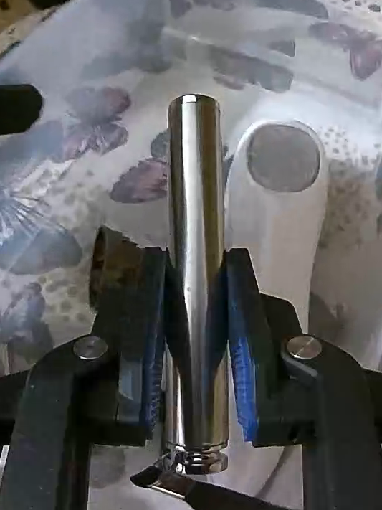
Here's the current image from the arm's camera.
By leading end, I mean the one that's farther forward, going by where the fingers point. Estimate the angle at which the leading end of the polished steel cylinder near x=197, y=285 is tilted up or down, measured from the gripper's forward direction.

up by 52°

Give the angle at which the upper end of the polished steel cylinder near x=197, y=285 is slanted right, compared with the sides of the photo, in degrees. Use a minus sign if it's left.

0

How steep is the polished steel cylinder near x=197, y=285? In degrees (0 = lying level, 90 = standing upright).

15°

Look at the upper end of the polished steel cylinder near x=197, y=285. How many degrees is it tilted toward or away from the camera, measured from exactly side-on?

away by 8°

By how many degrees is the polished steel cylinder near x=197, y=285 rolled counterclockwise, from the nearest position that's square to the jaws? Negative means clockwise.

0

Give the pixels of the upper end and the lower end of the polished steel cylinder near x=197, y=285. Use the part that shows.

x=197, y=94 and x=196, y=473

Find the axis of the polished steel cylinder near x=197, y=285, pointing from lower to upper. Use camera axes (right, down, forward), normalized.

(0.01, -0.98, 0.18)

